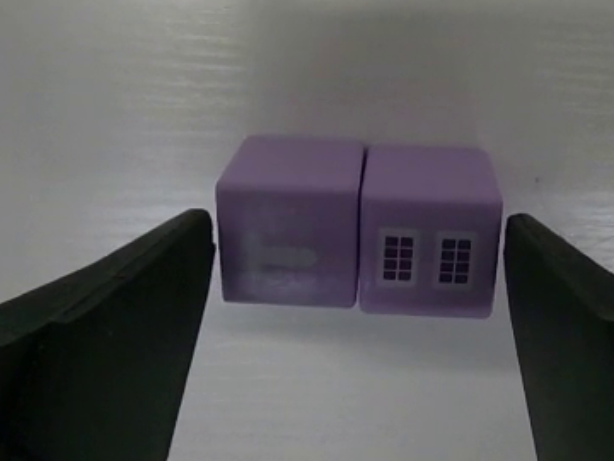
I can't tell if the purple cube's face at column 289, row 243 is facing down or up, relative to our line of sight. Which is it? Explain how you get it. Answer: Normal (right, down, forward): [-0.11, 0.41, -0.90]
Result: down
